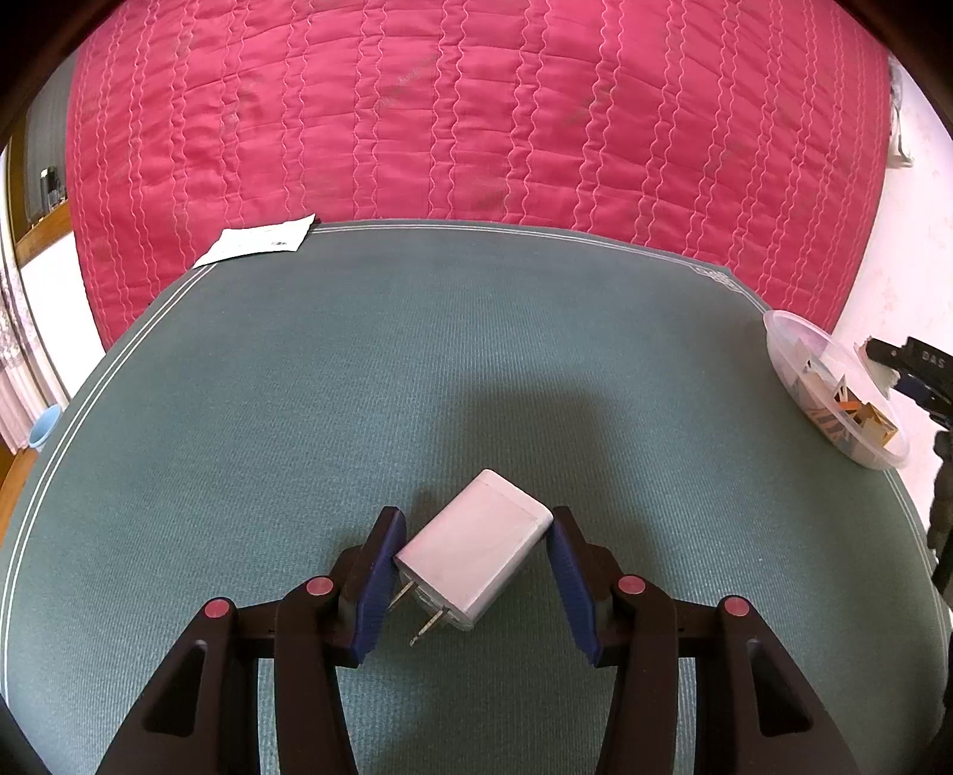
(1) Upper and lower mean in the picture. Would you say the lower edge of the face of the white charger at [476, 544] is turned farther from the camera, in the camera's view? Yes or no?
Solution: no
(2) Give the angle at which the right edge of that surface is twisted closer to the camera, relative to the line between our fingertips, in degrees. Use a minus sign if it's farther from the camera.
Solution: 0
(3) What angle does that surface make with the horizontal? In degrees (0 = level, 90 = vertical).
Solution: 5 degrees
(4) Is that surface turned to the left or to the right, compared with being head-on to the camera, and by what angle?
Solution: right by 1 degree
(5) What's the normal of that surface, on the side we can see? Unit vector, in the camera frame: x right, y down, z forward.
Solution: (0.01, -0.72, -0.69)
